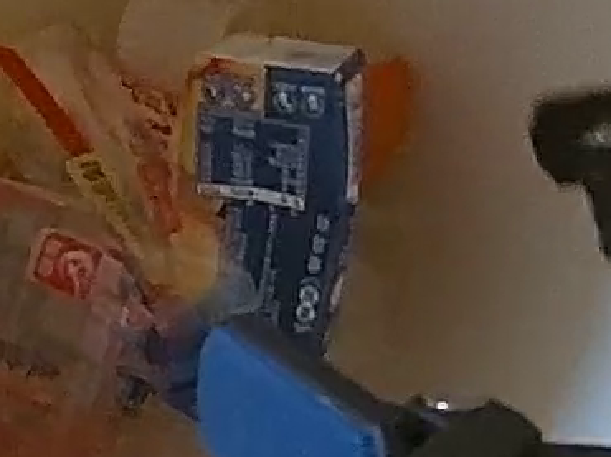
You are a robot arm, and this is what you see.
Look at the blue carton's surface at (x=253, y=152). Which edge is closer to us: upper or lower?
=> The upper edge.
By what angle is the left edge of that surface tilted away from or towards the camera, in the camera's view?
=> 14 degrees away from the camera.
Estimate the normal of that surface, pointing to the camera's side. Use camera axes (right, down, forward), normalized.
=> x=-0.20, y=0.27, z=-0.94
